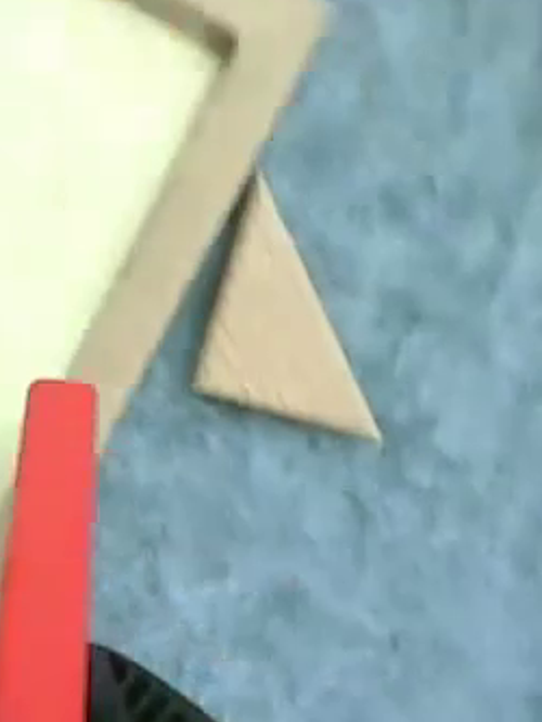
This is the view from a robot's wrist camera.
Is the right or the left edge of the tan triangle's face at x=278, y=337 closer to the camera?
Left
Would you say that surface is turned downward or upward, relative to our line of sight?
Down
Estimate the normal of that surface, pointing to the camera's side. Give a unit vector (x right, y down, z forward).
x=0.16, y=0.26, z=-0.95
